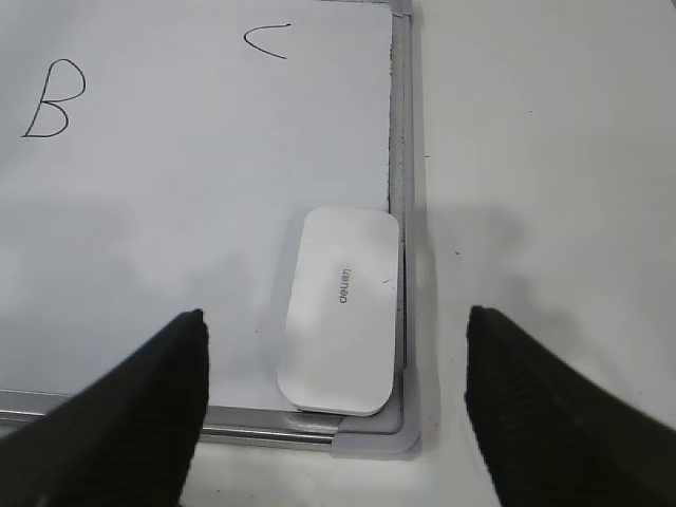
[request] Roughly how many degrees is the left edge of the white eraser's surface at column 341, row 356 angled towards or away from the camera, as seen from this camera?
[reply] away by 1 deg
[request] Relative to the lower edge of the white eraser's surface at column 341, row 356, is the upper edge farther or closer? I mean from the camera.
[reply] farther
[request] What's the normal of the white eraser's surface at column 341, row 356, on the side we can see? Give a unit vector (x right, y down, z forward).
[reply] x=-0.03, y=-0.44, z=-0.90
